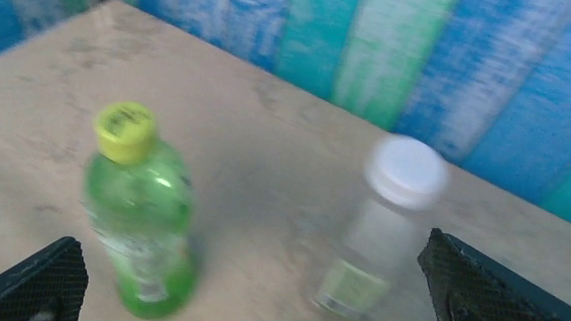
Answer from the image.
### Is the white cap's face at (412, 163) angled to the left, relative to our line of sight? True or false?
false

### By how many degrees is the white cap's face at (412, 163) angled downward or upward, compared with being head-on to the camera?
37 deg up

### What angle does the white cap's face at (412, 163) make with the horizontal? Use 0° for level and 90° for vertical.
4 deg

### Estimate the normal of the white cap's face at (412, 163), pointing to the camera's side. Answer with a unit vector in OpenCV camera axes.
[0.14, -0.56, -0.81]

